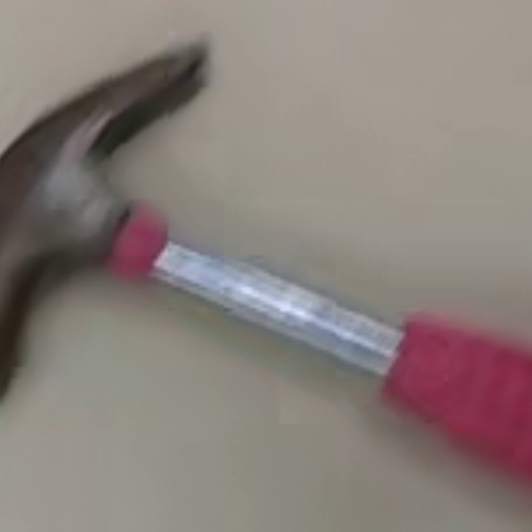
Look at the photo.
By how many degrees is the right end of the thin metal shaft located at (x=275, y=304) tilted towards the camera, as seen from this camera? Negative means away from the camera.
3
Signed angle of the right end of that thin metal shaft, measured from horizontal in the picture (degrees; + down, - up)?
23
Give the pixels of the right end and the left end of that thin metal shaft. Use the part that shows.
(x=395, y=355) and (x=158, y=255)
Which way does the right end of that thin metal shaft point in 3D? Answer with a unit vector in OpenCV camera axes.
x=0.93, y=0.37, z=-0.06
